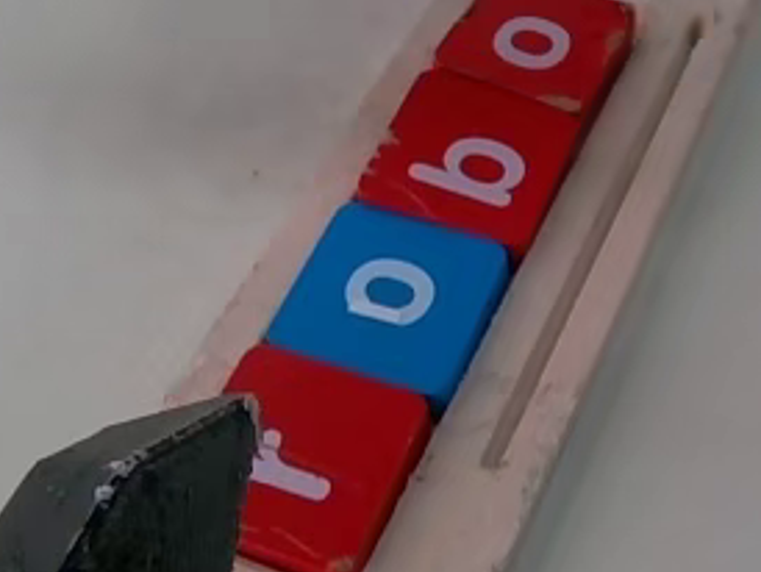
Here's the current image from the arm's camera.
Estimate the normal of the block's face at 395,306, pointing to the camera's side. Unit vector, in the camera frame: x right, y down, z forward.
(-0.05, -0.58, -0.81)
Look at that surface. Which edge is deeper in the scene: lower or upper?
The upper edge.
